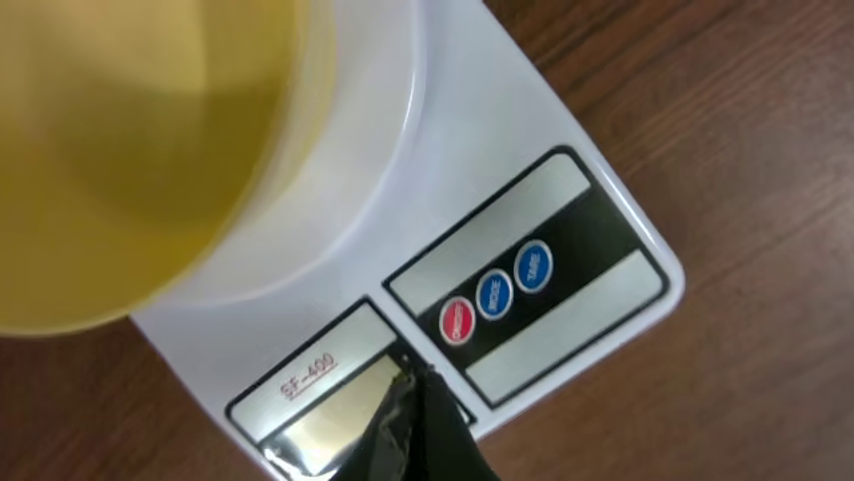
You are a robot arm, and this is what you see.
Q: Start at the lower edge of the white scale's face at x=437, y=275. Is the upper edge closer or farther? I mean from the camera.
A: Closer
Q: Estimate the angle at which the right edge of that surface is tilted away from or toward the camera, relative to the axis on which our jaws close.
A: 5 degrees toward
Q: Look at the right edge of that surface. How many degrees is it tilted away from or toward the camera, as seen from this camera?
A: 4 degrees toward
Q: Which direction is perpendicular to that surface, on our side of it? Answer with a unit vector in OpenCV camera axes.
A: (-0.09, 0.20, -0.98)
